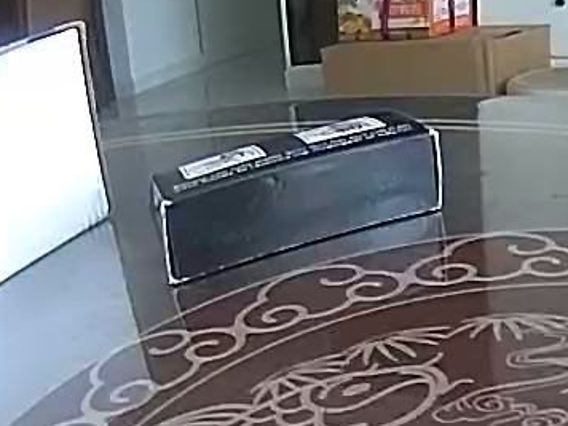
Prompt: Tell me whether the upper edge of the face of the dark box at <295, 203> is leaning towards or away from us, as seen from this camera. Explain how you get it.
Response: Normal (right, down, forward): x=0.20, y=0.21, z=-0.96
Result: Towards.

